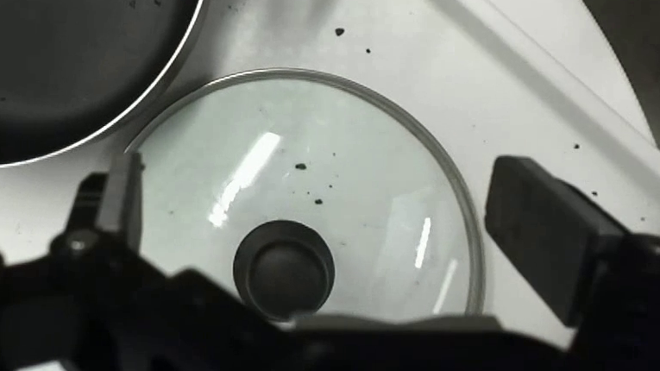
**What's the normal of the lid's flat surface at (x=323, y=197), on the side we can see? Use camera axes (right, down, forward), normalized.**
(0.10, 0.09, -0.99)

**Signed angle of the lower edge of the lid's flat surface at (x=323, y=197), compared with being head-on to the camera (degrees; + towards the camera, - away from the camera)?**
-6

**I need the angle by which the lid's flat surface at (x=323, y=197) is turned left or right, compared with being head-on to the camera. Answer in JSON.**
{"direction": "right", "degrees": 5}

